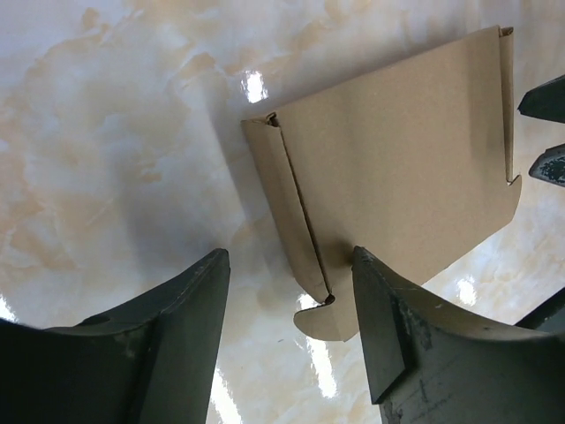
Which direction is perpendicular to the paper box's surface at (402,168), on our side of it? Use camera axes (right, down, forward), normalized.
x=0.45, y=0.22, z=-0.87
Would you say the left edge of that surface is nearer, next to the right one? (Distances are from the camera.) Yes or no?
yes
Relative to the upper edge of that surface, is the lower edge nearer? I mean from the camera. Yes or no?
no
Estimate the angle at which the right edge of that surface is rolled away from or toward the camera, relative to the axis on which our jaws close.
28° away from the camera
